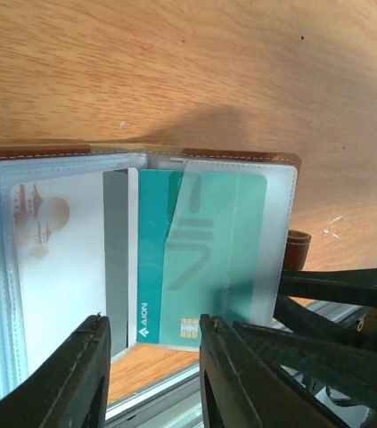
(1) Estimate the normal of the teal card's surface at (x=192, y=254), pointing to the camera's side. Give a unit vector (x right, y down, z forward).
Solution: [0.03, 0.28, -0.96]
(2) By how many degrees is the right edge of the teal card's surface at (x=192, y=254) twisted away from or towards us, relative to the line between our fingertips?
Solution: Towards us by 3°
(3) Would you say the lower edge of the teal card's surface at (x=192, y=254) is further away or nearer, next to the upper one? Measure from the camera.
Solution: Further away
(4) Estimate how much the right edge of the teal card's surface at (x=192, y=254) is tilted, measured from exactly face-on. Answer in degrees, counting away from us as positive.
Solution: 2
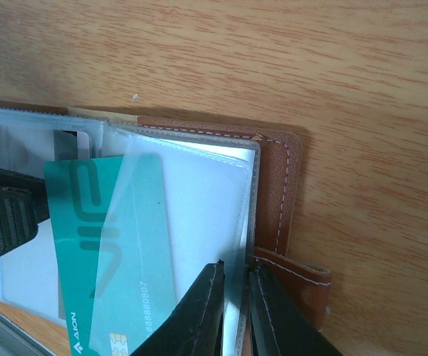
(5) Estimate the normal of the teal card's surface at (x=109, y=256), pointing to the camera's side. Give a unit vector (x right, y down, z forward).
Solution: [-0.38, 0.13, -0.91]
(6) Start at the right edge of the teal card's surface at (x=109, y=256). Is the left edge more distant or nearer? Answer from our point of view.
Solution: More distant
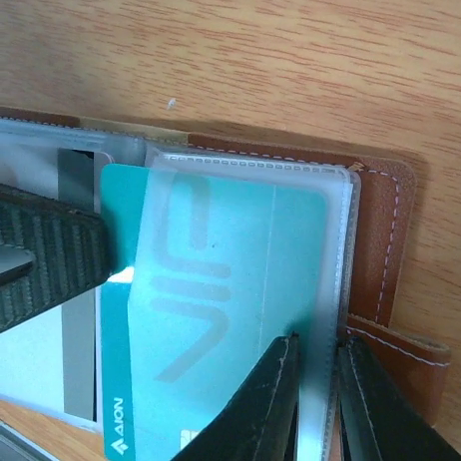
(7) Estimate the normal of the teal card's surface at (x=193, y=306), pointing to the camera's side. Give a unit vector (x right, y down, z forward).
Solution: [-0.42, 0.22, -0.88]
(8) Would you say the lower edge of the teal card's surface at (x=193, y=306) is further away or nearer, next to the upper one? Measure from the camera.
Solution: Further away
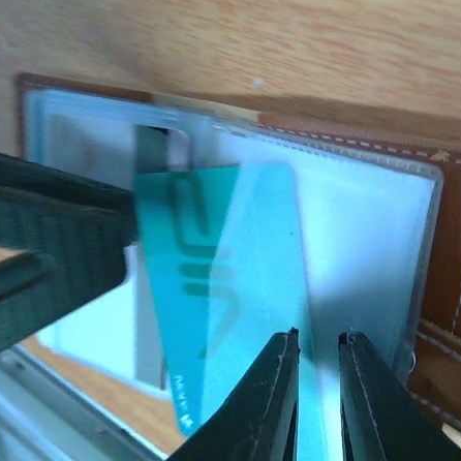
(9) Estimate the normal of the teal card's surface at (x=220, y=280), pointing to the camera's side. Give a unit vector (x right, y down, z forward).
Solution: [-0.55, 0.25, -0.80]
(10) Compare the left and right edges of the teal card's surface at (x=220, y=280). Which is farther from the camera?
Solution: The left edge
